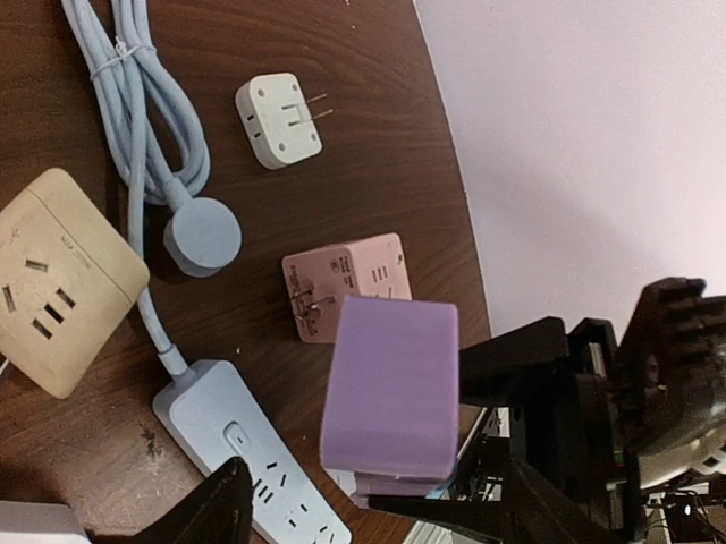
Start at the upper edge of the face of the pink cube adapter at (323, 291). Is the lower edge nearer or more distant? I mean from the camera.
more distant

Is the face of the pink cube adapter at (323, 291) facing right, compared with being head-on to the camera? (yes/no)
no

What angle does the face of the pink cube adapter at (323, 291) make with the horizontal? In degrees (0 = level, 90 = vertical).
90°

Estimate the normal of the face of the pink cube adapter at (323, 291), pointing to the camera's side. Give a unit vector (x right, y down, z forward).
x=-0.55, y=0.20, z=-0.81

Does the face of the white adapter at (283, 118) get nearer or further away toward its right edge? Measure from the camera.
further away

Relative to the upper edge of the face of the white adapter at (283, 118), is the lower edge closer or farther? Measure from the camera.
closer

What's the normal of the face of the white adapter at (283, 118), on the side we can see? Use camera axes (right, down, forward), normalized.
x=0.81, y=-0.09, z=-0.58

